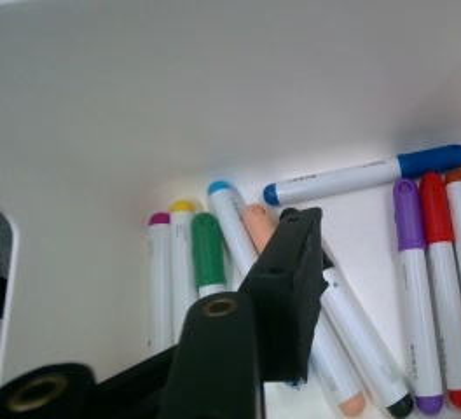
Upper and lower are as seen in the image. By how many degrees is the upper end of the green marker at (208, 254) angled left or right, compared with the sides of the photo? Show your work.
Ends: upper (204, 213); lower (212, 295)
Result: 6 degrees left

